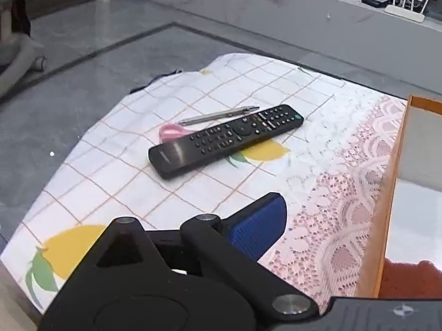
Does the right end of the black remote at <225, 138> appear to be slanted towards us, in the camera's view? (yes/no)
no

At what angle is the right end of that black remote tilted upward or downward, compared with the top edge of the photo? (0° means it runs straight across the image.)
up by 21°

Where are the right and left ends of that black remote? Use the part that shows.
<300, 110> and <151, 167>

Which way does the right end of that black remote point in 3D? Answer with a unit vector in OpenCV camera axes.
x=0.81, y=-0.35, z=0.47

